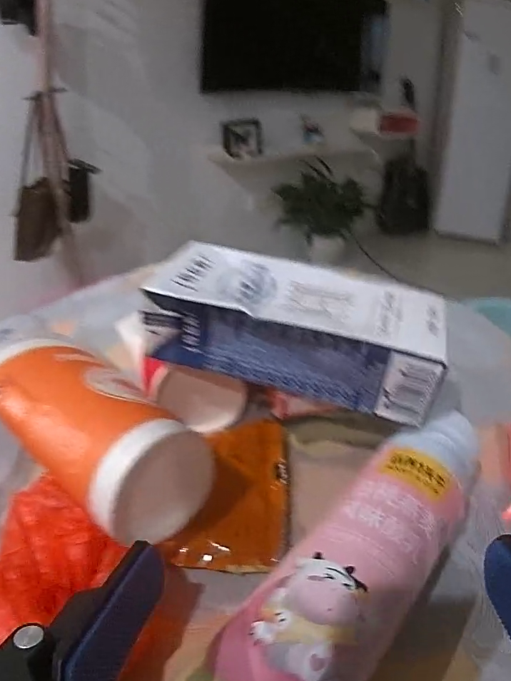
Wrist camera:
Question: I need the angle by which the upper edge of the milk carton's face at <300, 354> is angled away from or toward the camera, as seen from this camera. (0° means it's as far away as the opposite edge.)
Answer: 33 deg toward the camera

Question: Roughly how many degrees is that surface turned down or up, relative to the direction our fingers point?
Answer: 27 deg down

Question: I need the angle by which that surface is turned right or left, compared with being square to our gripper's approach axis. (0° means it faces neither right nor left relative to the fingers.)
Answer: 15 deg left

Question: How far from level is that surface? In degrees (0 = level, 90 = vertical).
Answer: 87 deg

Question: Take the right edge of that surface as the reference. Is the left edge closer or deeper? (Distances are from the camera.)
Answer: deeper

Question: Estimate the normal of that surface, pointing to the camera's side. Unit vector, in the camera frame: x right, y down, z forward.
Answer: x=-0.35, y=0.51, z=-0.79

